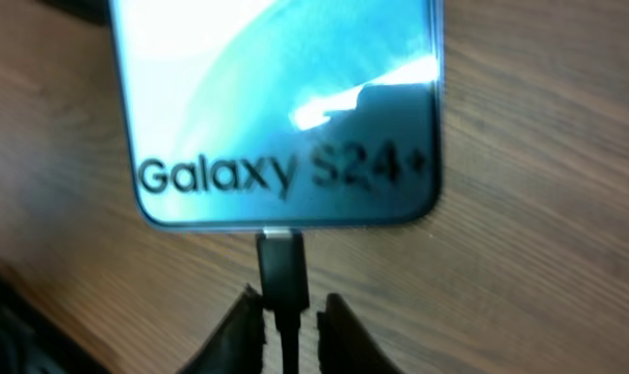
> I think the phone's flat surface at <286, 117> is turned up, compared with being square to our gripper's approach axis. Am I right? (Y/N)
Y
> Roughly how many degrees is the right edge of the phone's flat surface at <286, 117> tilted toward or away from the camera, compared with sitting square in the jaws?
9° toward the camera
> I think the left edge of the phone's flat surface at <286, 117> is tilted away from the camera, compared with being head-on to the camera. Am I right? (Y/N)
Y
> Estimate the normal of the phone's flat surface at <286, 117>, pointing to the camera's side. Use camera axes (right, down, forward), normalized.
x=-0.12, y=0.17, z=-0.98
